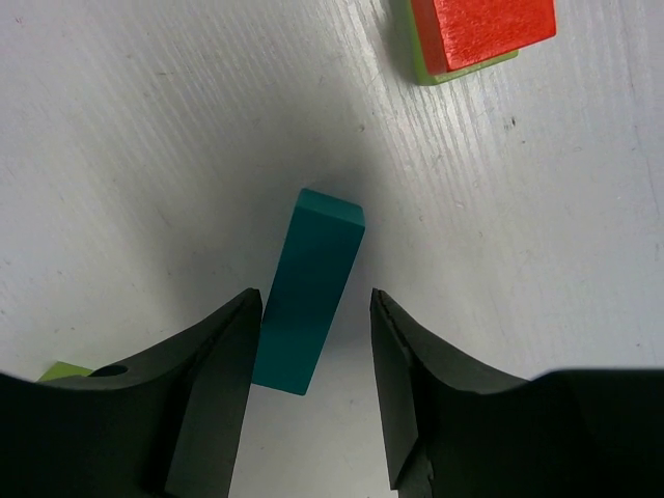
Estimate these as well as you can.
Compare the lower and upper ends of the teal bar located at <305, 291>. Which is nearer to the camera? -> The upper end
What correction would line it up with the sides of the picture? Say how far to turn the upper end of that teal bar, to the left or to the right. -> Turn it to the left by 17 deg
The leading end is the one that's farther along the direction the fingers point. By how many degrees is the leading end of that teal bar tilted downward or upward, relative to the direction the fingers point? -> Upward by 61 deg
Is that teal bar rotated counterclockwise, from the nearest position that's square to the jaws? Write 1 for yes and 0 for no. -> 0
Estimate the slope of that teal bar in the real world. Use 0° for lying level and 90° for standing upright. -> 1 deg
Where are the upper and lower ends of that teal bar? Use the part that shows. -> <334, 198> and <275, 389>
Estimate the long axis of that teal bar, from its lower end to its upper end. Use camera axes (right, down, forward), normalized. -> (0.29, -0.89, -0.35)
